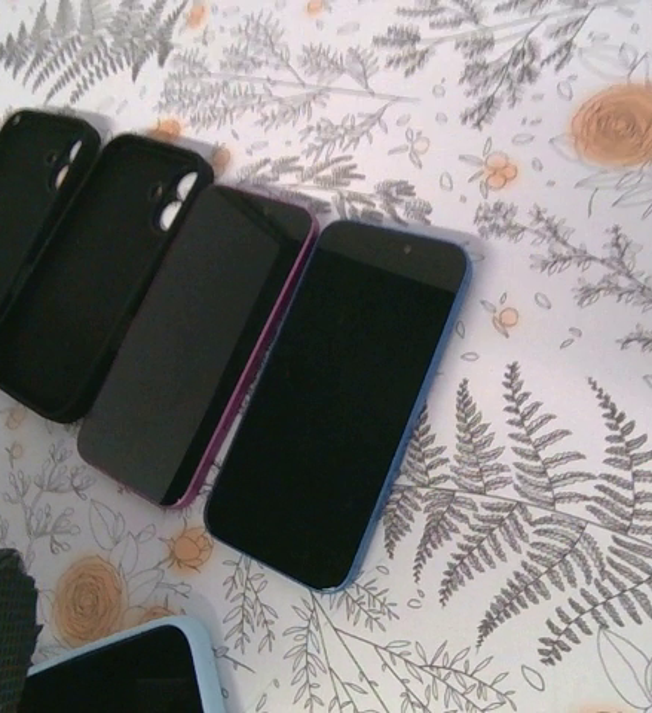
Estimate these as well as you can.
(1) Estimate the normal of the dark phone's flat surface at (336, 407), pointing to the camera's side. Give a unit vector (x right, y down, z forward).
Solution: x=-0.38, y=-0.28, z=-0.88
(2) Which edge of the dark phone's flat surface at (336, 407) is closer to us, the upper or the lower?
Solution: Lower.
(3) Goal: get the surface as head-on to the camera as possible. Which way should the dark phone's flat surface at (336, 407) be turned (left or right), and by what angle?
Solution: Turn it right by 22°.
